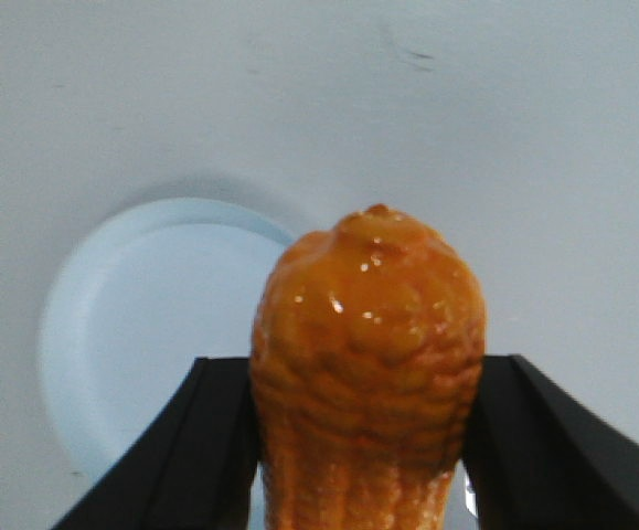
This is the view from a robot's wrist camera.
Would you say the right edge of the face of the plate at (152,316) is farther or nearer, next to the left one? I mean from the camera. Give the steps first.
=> Normal (right, down, forward): (-0.16, 0.07, -0.98)
Result: Nearer.
